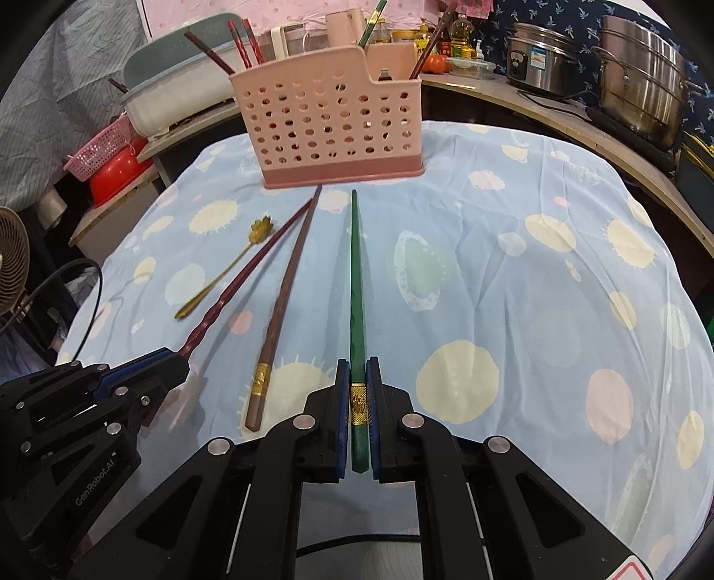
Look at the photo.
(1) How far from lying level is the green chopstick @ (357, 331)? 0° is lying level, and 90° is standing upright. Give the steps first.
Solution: Ends: lower (360, 472); upper (354, 189)
Axis, upper to lower (right, down, forward): x=0.02, y=0.64, z=-0.77
Up: x=-0.13, y=-0.62, z=-0.78
Result: 12 degrees
